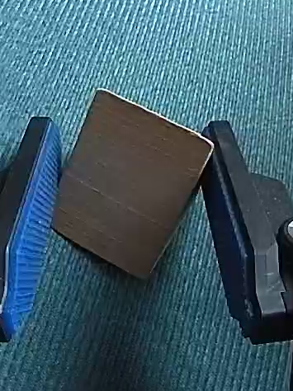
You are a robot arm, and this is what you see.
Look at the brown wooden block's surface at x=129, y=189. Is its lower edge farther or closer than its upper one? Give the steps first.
Normal (right, down, forward): (-0.25, 0.33, -0.91)
Result: Farther.
